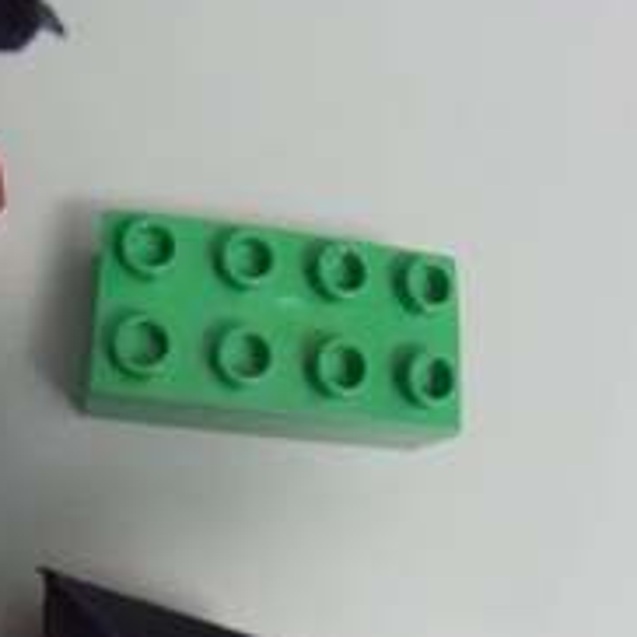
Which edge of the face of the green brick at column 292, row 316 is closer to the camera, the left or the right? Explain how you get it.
Normal (right, down, forward): (0.31, -0.30, -0.90)
Result: left
